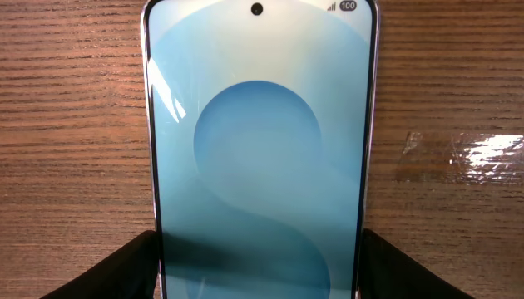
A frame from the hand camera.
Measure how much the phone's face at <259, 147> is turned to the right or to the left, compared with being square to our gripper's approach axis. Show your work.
Normal (right, down, forward): [-0.02, 0.17, -0.99]
Fingers: [-0.01, -0.44, 0.90]
Result: To the left by 2°.
